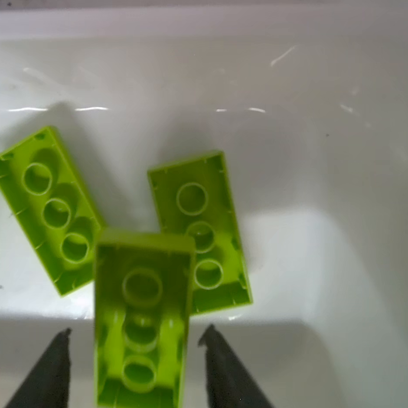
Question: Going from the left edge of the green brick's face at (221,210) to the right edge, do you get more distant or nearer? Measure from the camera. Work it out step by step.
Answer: Normal (right, down, forward): [0.09, 0.25, -0.96]
Result: more distant

